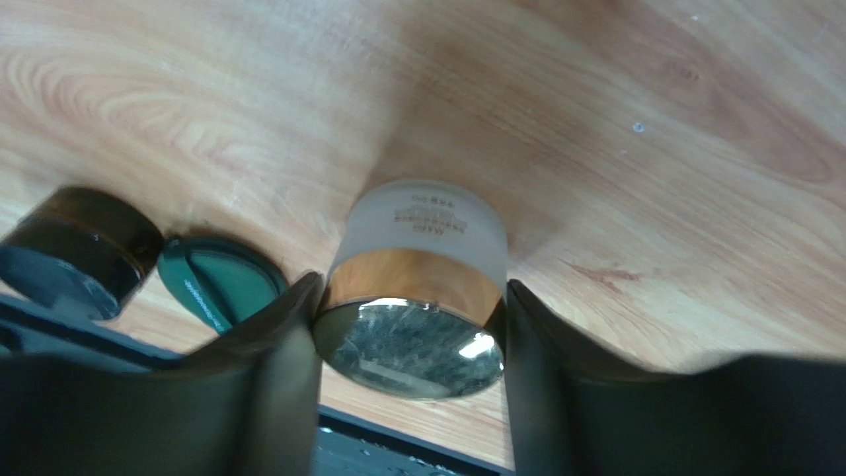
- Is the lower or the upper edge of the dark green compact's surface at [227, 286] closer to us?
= the upper edge
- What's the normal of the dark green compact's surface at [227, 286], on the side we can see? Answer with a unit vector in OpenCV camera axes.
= x=0.15, y=0.58, z=-0.80
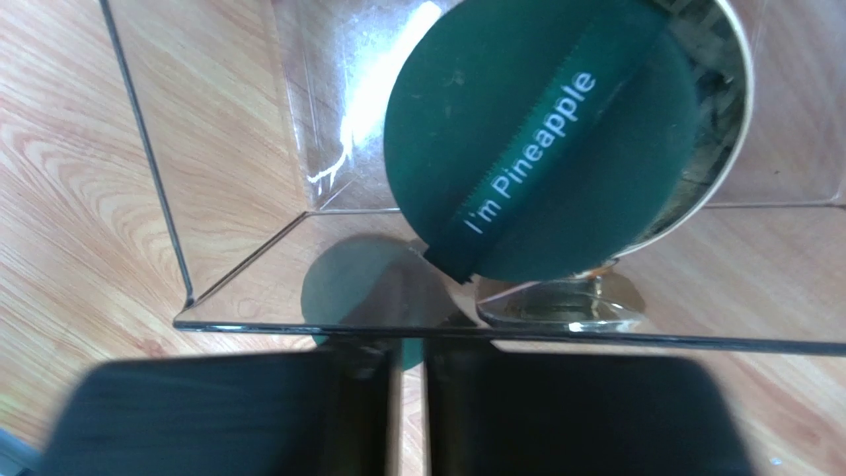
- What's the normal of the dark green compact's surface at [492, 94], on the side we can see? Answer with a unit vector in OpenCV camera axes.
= x=-0.17, y=0.32, z=-0.93
